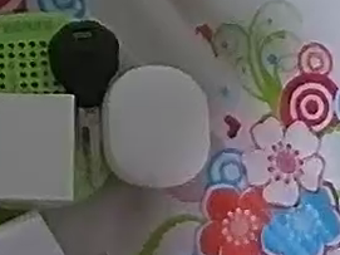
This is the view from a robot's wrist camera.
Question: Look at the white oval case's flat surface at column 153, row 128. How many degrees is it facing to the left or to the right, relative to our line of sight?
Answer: right by 18 deg

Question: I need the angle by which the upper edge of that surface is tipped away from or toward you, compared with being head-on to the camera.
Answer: away by 13 deg

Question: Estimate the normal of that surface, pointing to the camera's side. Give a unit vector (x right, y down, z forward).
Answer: x=0.32, y=-0.21, z=-0.92

